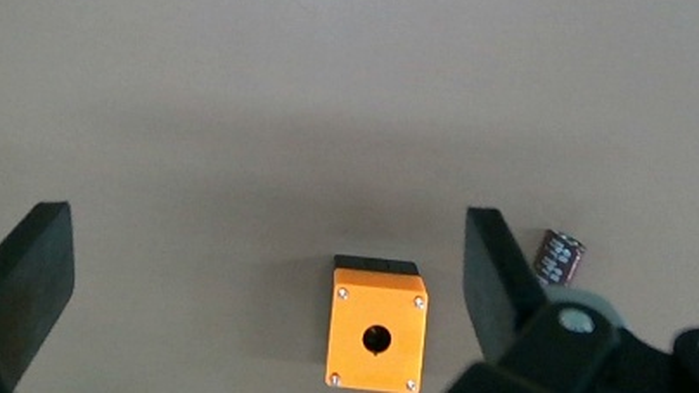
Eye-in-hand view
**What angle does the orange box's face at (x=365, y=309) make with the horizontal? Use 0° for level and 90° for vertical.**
1°

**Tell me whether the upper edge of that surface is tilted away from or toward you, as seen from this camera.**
Toward

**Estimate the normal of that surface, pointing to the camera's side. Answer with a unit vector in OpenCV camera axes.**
x=0.01, y=0.26, z=-0.96

